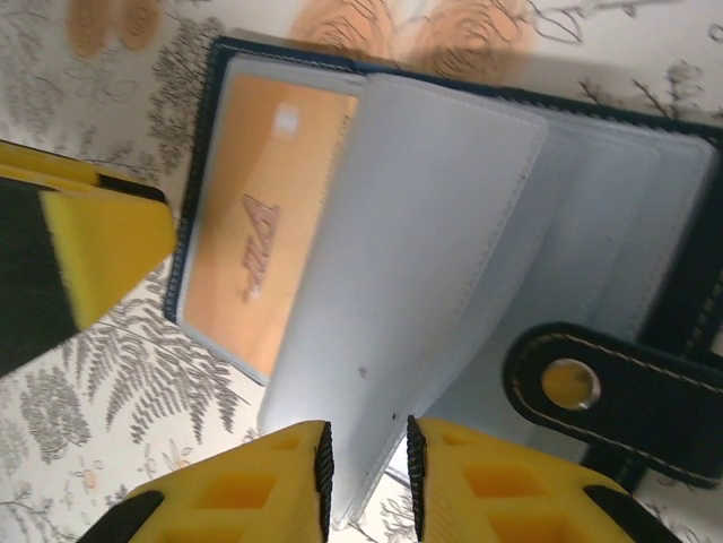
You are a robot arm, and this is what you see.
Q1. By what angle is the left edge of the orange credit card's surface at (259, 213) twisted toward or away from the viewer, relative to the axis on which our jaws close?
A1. 33° away from the viewer

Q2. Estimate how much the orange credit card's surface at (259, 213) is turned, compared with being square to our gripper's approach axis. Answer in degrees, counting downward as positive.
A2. -23

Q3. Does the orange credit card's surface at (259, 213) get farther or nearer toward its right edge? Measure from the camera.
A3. nearer

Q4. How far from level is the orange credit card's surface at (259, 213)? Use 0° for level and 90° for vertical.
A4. 2°

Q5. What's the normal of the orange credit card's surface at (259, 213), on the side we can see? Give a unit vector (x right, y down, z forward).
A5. [-0.56, 0.04, -0.83]

